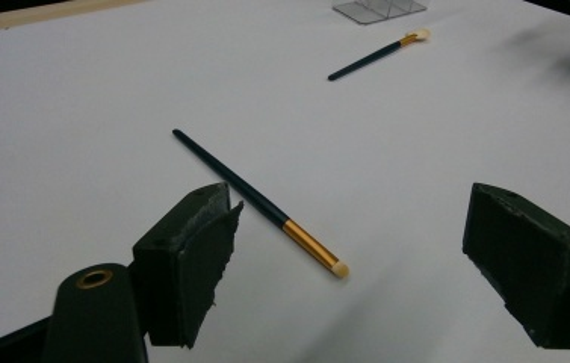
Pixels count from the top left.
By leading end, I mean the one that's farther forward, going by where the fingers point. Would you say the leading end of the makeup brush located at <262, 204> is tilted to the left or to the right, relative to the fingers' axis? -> to the left
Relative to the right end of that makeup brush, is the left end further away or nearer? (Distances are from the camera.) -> further away
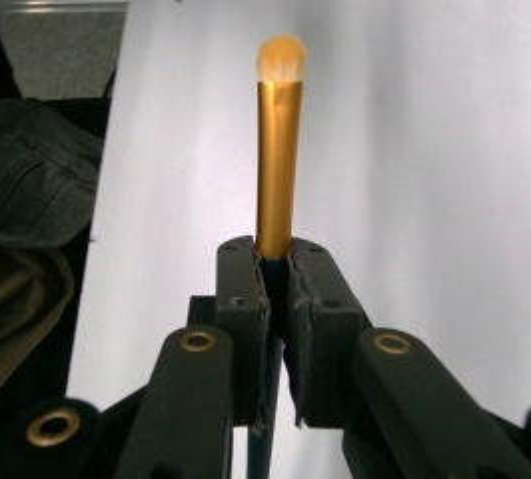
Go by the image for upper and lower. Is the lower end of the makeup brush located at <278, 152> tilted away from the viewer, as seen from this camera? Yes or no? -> yes
